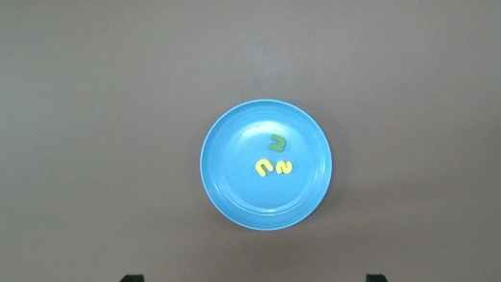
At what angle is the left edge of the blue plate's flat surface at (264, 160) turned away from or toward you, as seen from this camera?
away by 5°
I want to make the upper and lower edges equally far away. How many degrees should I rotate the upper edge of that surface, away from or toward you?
turn it away from me by 6°
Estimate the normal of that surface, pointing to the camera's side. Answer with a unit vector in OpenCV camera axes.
(-0.12, 0.05, -0.99)
